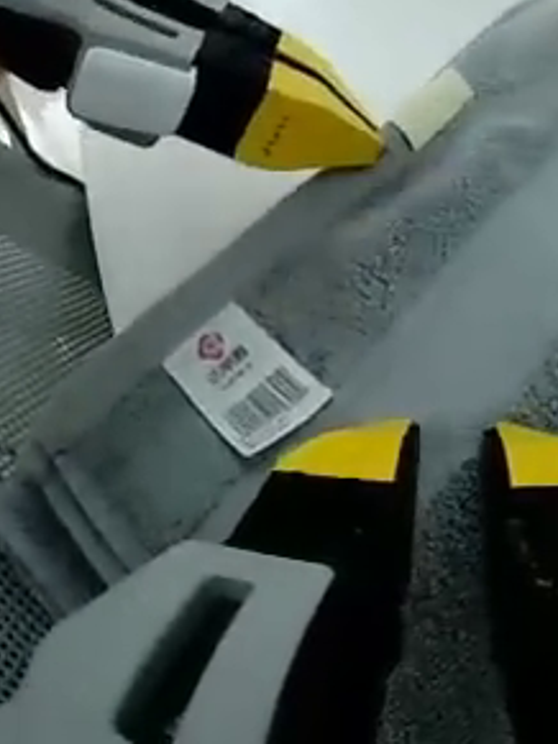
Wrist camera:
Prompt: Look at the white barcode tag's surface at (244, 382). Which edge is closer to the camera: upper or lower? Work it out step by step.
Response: Normal (right, down, forward): (-0.36, -0.46, -0.81)
Result: The lower edge.

